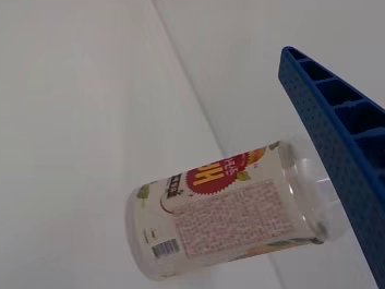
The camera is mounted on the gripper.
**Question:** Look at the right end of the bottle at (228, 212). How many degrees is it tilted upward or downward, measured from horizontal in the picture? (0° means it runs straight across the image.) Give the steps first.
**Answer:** Ends: right (330, 181); left (128, 242)
Result: upward by 17 degrees

